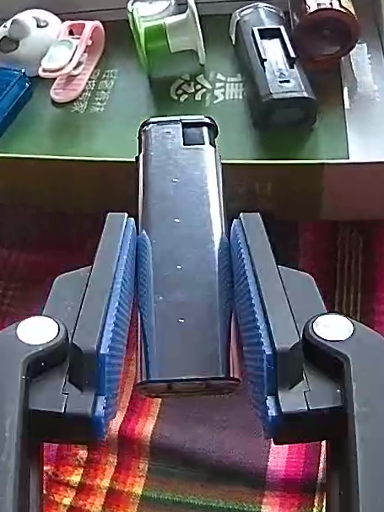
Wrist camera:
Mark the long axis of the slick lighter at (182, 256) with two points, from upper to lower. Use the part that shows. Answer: (177, 116) and (188, 395)
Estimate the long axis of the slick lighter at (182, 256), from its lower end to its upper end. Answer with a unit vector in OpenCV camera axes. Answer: x=-0.04, y=-0.84, z=0.53
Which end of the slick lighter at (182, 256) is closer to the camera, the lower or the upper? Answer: Lower
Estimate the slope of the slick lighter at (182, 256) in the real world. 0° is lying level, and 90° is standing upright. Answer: 3°
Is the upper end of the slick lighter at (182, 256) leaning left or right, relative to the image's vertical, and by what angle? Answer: Left by 2°
